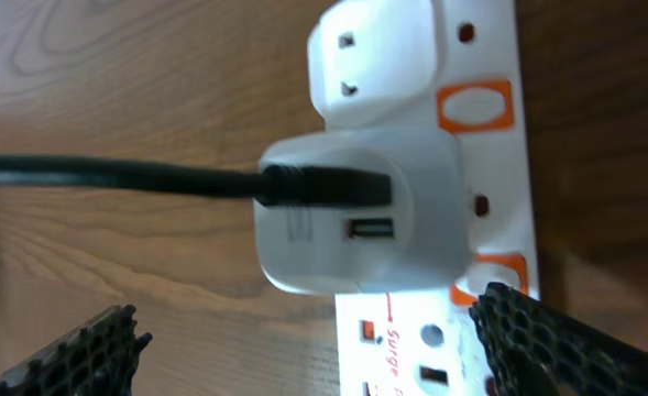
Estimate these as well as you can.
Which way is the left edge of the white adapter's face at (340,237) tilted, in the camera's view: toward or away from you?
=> away from me
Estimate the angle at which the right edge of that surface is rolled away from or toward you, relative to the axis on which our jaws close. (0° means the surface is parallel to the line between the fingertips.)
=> toward me by 35°
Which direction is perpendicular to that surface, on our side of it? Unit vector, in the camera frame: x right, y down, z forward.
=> [-0.50, 0.03, -0.87]
